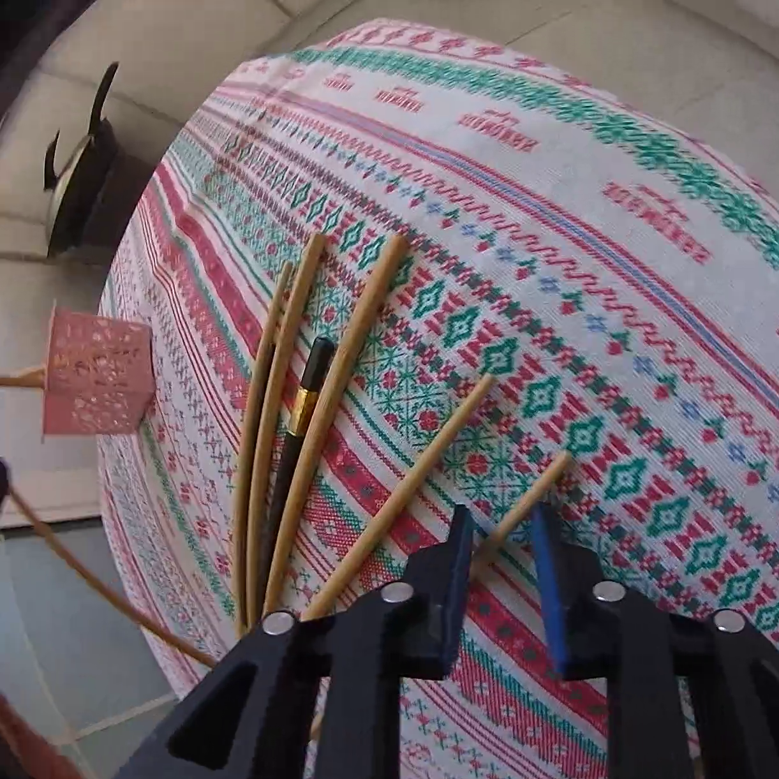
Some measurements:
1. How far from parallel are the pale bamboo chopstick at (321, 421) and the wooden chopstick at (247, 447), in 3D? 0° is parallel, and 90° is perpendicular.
12 degrees.
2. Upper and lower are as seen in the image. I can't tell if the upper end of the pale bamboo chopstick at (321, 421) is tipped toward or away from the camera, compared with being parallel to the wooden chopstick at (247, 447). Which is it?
Toward.
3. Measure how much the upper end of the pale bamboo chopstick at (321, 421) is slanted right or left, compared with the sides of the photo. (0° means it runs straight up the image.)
Right by 19 degrees.
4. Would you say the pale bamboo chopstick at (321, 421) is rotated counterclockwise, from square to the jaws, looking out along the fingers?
No.
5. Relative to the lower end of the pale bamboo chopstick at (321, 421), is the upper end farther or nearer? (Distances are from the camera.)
Nearer.
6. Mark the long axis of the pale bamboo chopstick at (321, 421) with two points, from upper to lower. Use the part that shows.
(402, 236) and (269, 615)
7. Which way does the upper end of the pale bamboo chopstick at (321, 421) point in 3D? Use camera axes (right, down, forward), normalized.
x=0.39, y=-0.90, z=-0.21
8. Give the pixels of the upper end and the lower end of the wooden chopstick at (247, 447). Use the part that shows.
(290, 262) and (241, 636)
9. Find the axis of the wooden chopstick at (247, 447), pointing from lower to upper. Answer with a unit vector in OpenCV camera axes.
x=0.25, y=-0.97, z=-0.07
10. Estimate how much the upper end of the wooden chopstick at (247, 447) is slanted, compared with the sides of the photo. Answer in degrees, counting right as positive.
7
